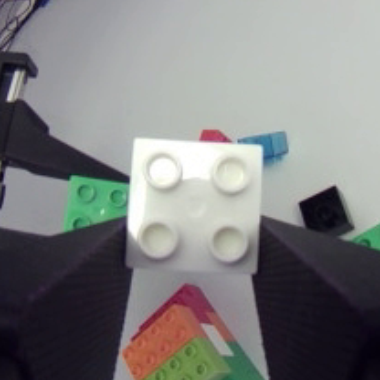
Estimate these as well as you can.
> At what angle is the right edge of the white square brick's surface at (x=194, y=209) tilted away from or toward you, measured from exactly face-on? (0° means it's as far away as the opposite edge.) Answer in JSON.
{"direction": "away", "degrees": 4}
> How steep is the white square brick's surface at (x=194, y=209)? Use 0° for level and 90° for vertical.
46 deg
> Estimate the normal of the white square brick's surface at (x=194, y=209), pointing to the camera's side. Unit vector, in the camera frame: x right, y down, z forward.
[0.07, -0.01, -1.00]
